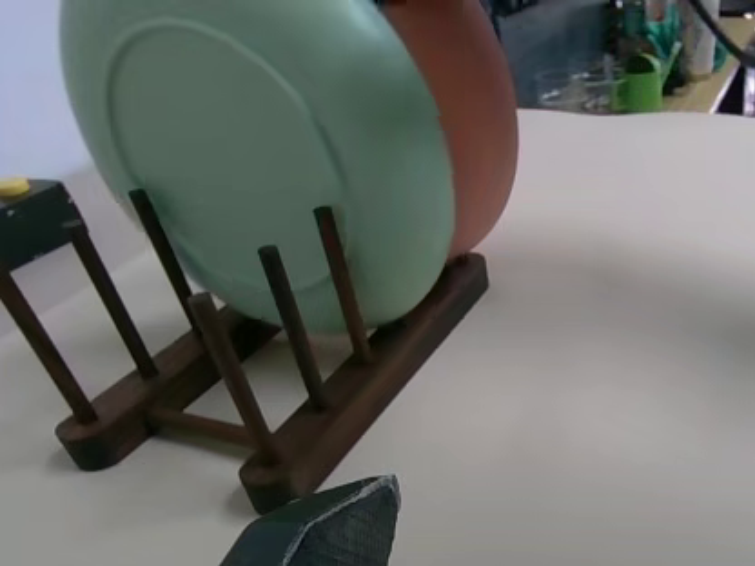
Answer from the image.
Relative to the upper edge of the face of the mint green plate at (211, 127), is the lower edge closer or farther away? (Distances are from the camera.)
Farther away
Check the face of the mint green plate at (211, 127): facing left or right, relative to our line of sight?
Left
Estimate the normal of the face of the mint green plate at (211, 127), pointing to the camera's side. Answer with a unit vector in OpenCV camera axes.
[-0.51, 0.48, -0.71]
